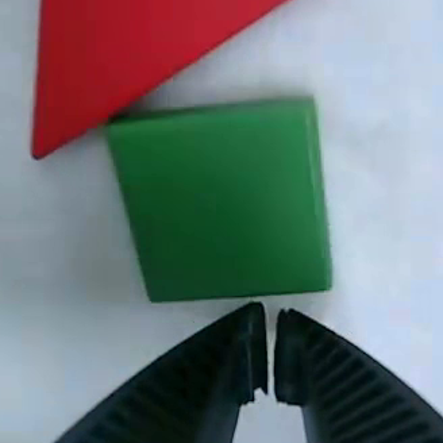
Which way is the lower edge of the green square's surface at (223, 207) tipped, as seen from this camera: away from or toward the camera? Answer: away
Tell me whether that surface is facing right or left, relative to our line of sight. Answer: left
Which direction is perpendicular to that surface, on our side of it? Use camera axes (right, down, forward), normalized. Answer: (-0.15, 0.44, -0.89)
